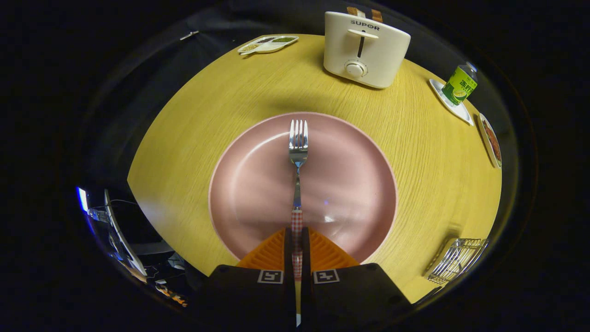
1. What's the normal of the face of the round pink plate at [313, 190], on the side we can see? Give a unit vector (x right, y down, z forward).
(-0.10, -0.25, -0.96)
